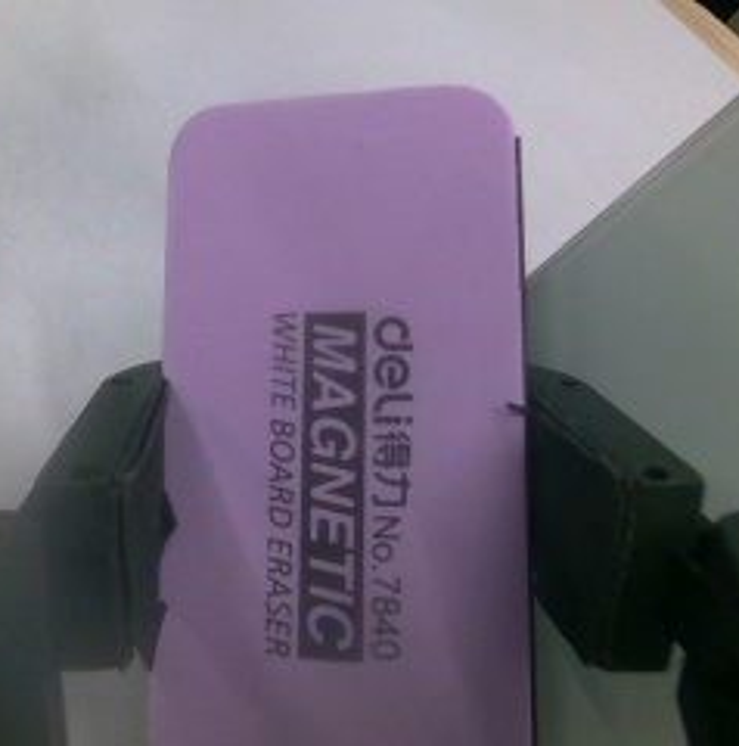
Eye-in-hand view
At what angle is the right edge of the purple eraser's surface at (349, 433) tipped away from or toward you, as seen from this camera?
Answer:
Toward me by 4 degrees.
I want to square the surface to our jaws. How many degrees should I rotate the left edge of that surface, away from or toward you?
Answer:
Turn it toward me by 11 degrees.
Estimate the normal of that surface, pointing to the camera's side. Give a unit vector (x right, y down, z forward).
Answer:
x=-0.04, y=-0.14, z=-0.99
